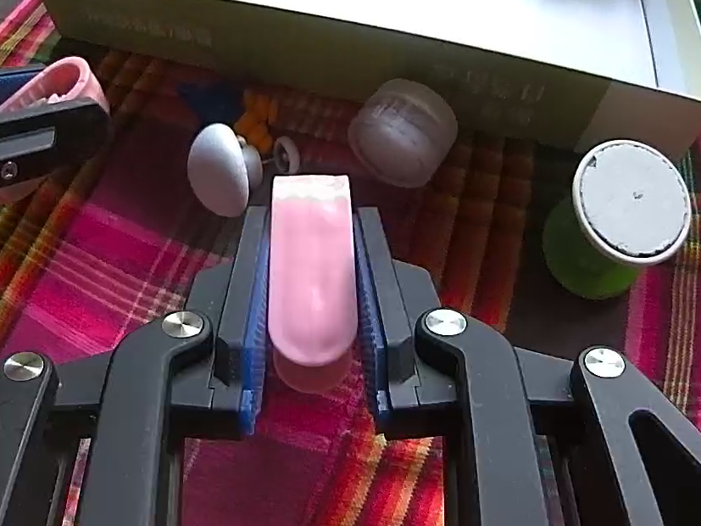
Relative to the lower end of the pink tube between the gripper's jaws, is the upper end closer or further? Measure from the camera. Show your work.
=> Ends: upper (308, 176); lower (314, 393)
Axis, lower to upper (right, down, forward): (-0.06, -0.94, 0.35)
Result: further
